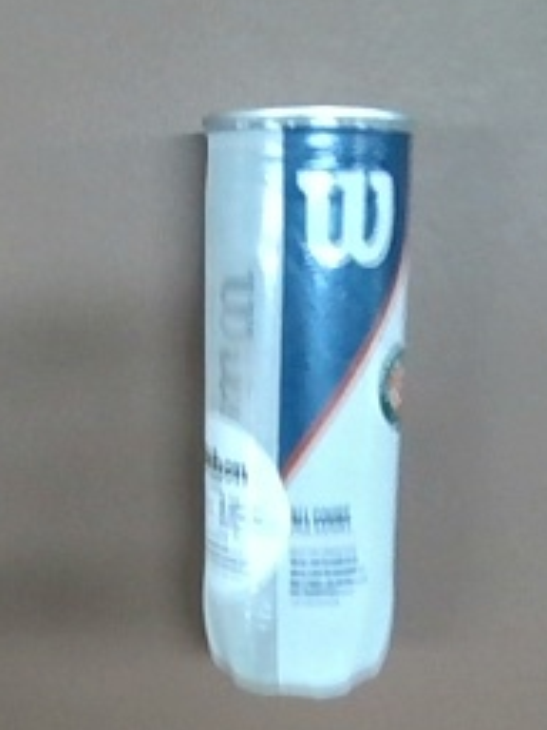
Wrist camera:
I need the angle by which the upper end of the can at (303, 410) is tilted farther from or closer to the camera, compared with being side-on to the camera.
Closer by 10°
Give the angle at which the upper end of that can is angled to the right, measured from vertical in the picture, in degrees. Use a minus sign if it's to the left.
0
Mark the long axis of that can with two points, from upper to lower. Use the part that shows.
(301, 106) and (304, 695)
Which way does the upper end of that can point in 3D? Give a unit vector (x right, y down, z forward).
(-0.01, -0.99, -0.12)
